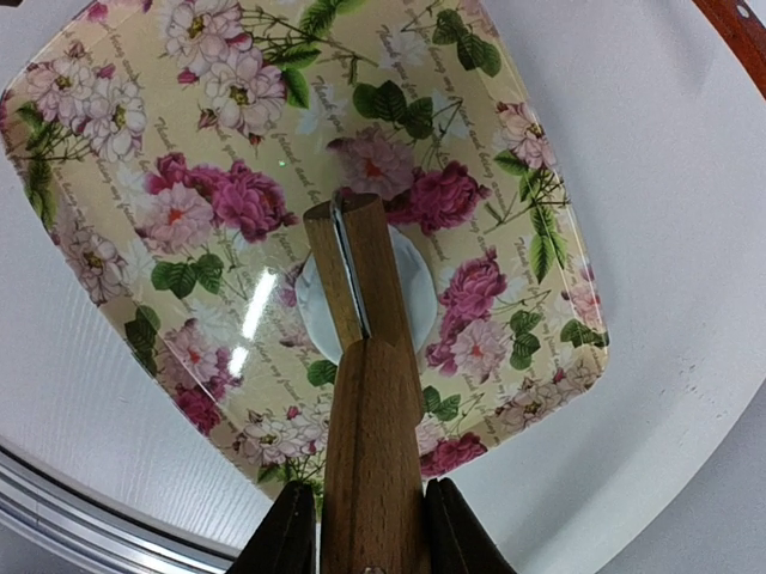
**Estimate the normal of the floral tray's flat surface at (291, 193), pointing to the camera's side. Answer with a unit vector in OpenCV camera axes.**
x=0.15, y=0.36, z=-0.92

